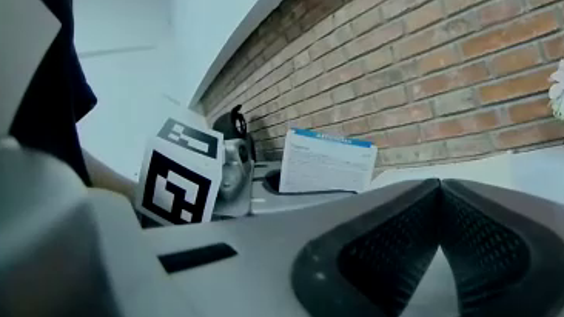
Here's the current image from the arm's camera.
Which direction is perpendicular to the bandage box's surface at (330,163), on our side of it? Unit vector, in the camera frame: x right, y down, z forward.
[-0.23, 0.33, -0.92]
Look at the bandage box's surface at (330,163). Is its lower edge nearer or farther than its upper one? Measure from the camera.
farther
